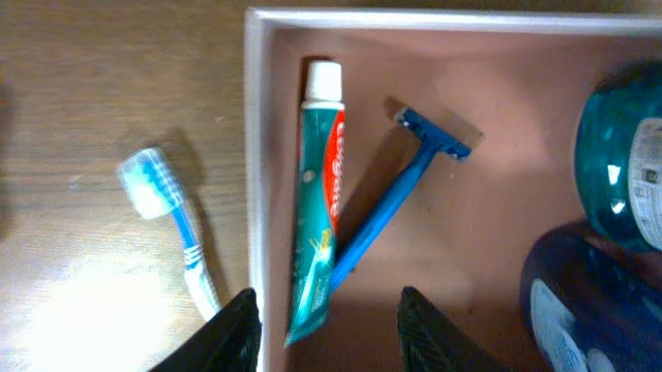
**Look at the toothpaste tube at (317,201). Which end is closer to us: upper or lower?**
Upper

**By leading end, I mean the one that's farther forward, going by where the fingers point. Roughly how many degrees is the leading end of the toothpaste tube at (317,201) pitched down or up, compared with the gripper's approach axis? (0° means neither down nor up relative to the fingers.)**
Up by 73 degrees

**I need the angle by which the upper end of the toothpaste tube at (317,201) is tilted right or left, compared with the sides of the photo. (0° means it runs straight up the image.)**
Right by 4 degrees

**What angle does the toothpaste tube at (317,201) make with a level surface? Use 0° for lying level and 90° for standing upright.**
5 degrees

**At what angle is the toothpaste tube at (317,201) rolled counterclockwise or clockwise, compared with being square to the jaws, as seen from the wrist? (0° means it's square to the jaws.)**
Clockwise by 4 degrees

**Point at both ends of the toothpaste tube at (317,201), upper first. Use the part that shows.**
(326,61) and (307,345)

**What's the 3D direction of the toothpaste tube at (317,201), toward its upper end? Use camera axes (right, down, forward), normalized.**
(0.07, -0.98, -0.16)

